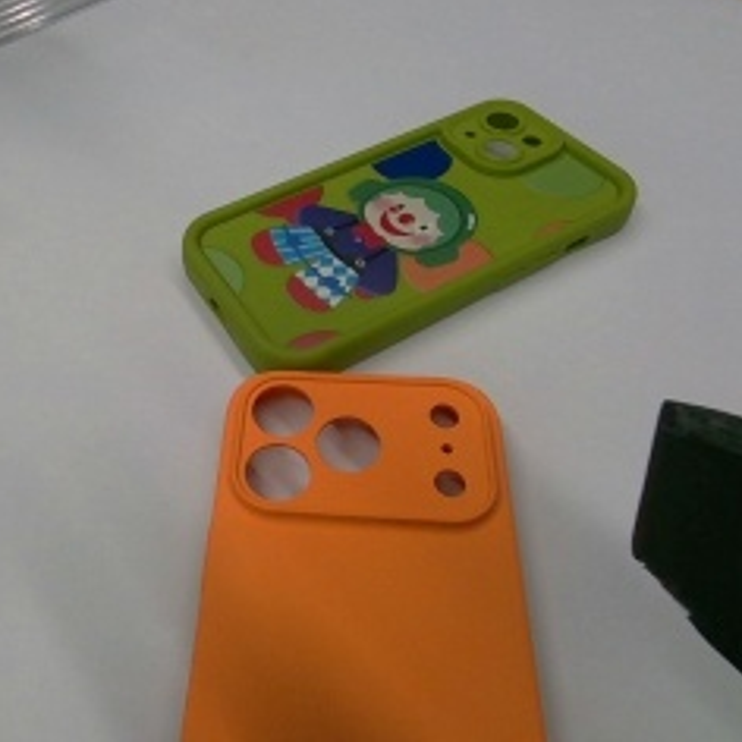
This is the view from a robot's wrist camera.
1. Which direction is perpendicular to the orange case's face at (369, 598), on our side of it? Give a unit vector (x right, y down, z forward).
(0.07, -0.58, -0.81)
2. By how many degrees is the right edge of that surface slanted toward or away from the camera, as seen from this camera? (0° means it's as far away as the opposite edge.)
Away by 5 degrees
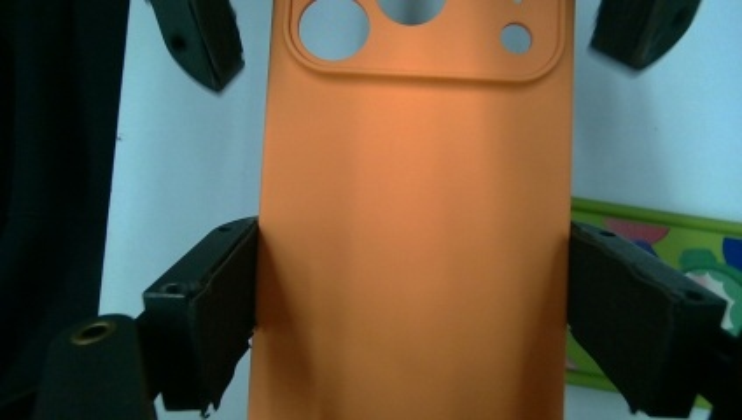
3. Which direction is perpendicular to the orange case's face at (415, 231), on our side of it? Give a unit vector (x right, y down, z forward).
(-0.02, -0.02, -1.00)
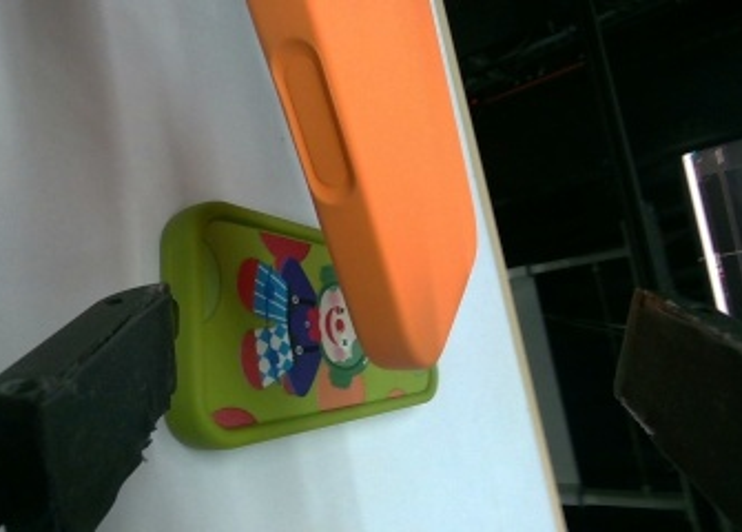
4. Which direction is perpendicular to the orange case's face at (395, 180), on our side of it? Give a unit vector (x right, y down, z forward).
(0.90, -0.12, -0.42)
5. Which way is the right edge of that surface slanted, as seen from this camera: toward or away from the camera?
Away
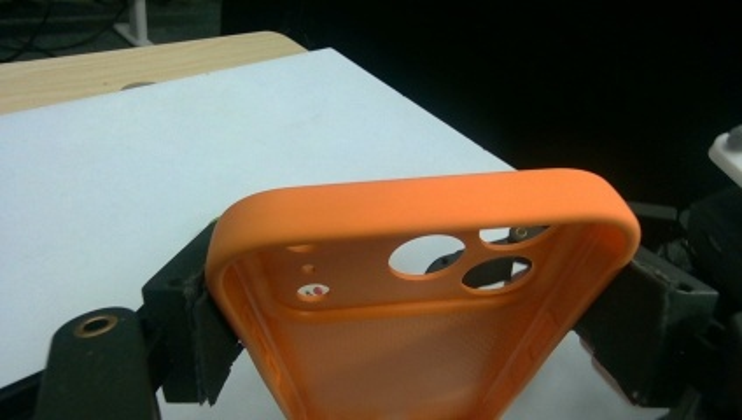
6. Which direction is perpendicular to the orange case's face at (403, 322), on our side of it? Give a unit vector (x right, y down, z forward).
(0.08, 0.66, -0.74)
